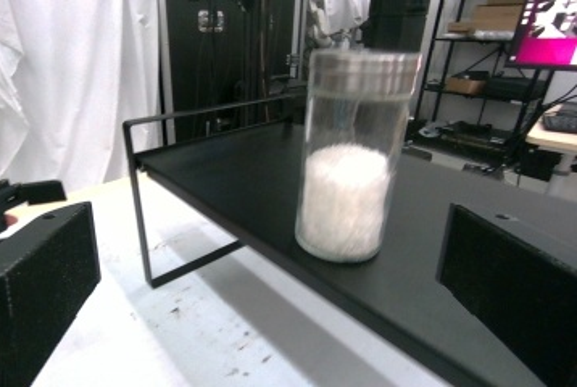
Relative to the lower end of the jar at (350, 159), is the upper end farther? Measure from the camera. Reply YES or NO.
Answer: NO
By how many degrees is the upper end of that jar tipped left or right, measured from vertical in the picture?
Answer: right by 7°
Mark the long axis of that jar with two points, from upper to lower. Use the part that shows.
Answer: (363, 49) and (337, 261)
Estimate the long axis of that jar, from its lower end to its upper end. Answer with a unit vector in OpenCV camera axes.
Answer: x=0.04, y=-0.91, z=-0.41
